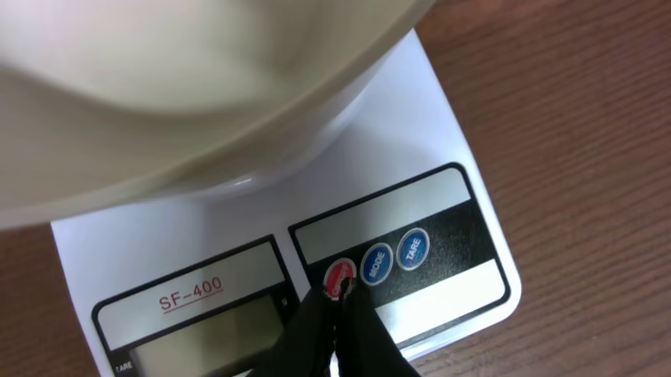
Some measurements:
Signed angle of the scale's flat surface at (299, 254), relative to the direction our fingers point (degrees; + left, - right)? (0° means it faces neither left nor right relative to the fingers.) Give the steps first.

Normal (right, down, forward): x=0.05, y=-0.05, z=-1.00
Fingers: x=0.01, y=-0.44, z=0.90
Result: -4

